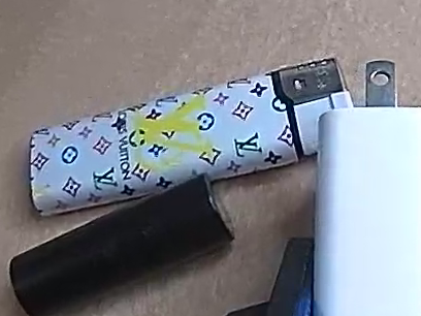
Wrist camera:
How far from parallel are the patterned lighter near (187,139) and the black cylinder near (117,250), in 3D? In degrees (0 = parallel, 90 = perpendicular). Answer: 11 degrees
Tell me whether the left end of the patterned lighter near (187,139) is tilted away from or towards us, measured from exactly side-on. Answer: away
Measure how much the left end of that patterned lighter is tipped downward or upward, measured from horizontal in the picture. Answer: 15 degrees down
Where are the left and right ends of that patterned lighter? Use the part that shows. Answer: (27,181) and (350,97)
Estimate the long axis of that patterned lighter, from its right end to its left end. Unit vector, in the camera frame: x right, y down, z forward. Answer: x=-0.95, y=0.25, z=0.19
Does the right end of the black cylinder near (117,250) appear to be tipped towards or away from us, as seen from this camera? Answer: towards
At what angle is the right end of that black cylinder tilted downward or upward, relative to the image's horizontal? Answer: 23 degrees up
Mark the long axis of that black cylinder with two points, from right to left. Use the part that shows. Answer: (220,205) and (14,292)
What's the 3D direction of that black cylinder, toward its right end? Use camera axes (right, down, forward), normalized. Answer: x=0.91, y=-0.40, z=-0.08
